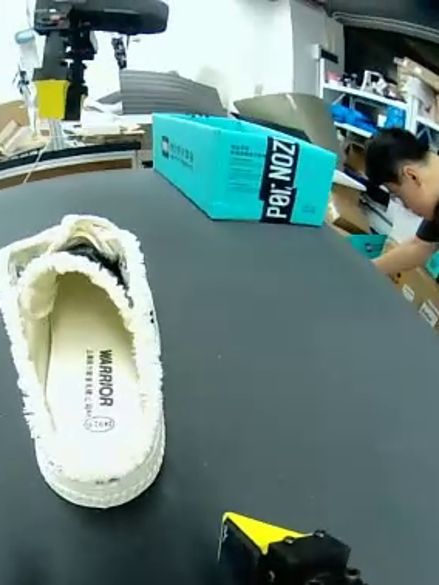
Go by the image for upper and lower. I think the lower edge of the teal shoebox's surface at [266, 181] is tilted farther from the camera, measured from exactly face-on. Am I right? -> Yes.
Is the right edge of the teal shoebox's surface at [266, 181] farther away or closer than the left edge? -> Farther away.
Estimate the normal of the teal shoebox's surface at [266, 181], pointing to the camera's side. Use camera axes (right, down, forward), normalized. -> (0.34, 0.58, -0.74)
